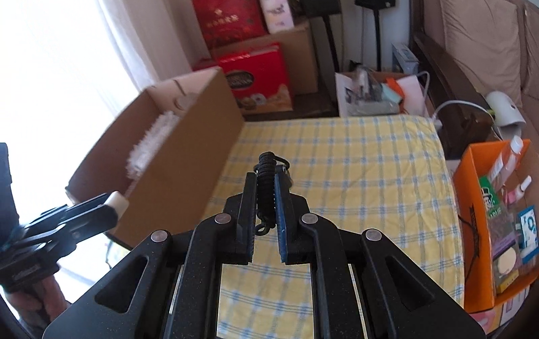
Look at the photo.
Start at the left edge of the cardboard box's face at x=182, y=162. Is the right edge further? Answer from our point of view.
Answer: yes
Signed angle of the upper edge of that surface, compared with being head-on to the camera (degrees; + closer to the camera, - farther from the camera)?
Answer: 6
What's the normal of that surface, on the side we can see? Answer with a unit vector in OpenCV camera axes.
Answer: [0.94, 0.06, -0.33]
